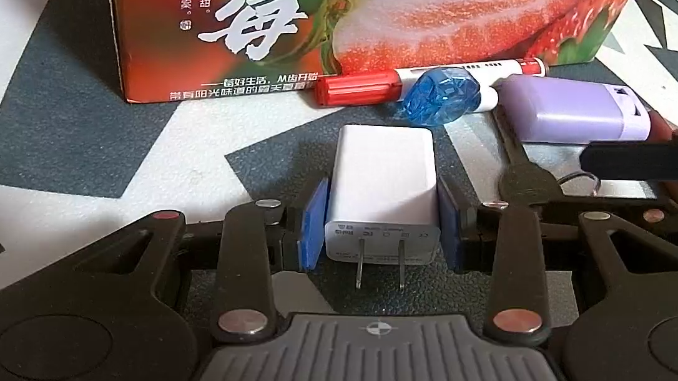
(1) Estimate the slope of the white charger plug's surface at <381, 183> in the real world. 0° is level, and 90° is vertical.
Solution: 14°.
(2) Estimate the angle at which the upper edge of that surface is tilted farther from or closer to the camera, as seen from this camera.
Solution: Farther from the camera by 40°.
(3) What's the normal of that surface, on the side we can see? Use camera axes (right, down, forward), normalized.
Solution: [-0.03, -0.63, -0.78]
